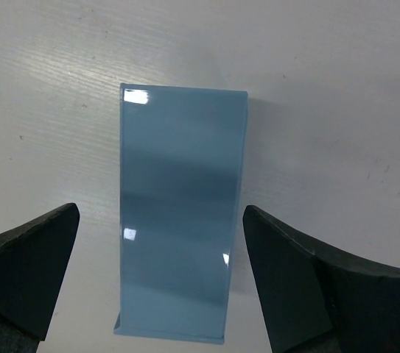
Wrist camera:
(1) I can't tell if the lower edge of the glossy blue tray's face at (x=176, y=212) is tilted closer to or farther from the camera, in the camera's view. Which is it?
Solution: farther
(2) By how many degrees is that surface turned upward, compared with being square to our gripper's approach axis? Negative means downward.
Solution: 36
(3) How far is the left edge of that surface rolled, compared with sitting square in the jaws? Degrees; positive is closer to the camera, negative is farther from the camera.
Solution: -4
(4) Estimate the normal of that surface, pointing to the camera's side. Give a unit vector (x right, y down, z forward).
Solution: [0.02, 0.25, -0.97]
